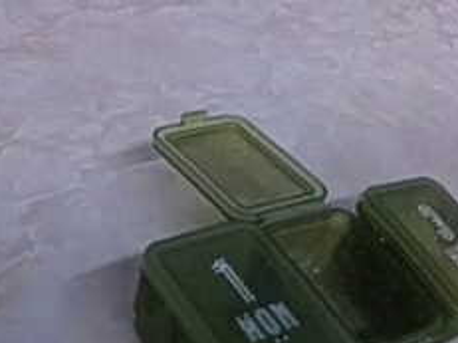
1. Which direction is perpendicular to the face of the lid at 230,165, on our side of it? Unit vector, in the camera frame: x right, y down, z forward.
(0.21, -0.80, -0.57)
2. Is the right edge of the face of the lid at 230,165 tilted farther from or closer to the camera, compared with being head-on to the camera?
Farther
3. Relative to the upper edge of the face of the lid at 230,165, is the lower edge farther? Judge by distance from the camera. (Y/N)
N
